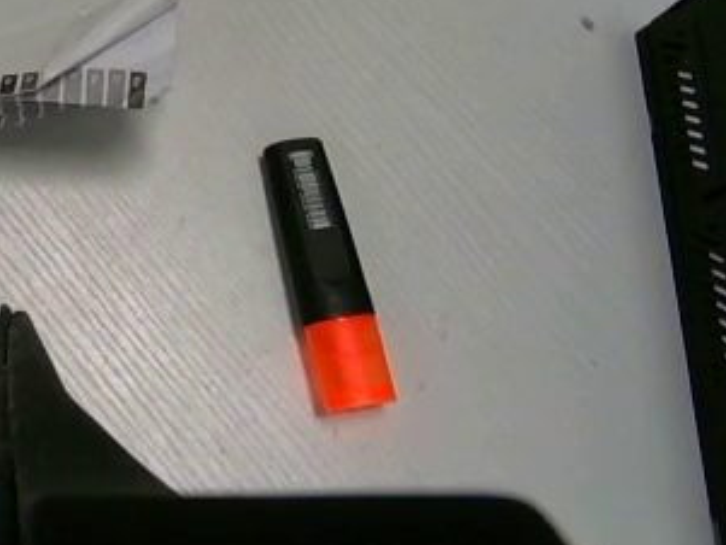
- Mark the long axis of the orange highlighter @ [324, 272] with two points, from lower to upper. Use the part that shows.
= [359, 409] and [290, 140]
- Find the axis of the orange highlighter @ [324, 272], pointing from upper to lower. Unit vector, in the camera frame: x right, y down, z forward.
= [0.24, 0.95, -0.22]
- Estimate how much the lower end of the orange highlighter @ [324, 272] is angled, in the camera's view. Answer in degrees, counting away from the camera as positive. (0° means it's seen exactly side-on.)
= -13
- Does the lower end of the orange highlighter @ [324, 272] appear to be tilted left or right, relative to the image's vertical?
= Right
